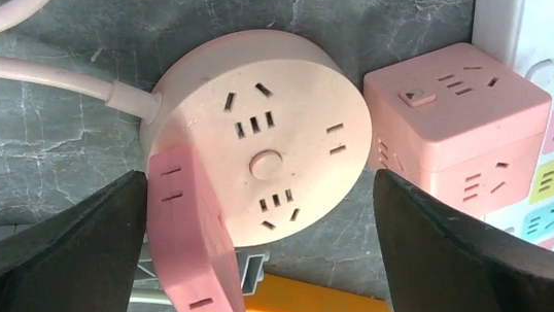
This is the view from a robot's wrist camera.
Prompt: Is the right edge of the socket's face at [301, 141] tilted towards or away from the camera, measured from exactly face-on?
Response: Away

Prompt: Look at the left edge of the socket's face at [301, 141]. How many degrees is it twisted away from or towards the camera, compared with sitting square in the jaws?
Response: Towards by 16 deg

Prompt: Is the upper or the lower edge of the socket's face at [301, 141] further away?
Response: Lower

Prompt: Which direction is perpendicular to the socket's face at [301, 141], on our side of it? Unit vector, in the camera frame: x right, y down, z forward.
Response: [0.31, 0.60, -0.74]

